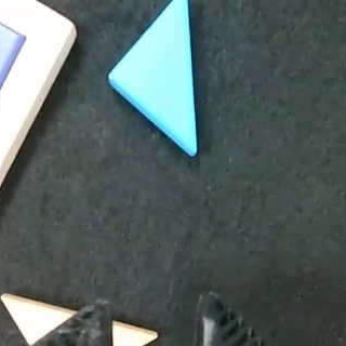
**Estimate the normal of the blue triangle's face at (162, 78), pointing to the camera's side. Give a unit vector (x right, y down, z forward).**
[0.09, -0.07, -0.99]

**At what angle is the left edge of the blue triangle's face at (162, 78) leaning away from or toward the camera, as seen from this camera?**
toward the camera by 4 degrees

